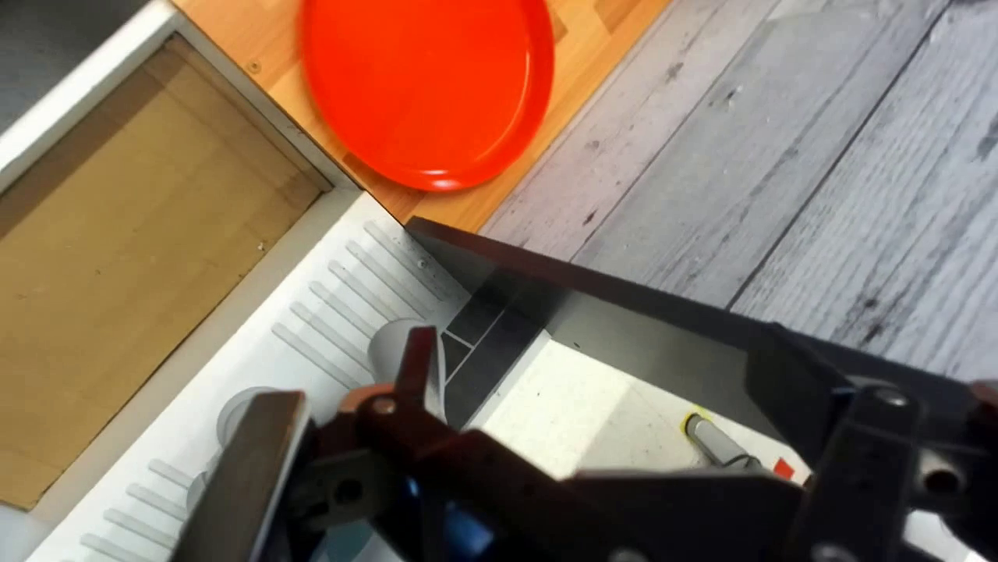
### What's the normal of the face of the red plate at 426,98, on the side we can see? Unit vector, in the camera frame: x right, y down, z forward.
(0.47, 0.20, -0.86)

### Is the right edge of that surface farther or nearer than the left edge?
Farther.

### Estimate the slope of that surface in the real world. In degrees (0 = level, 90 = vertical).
3 degrees.

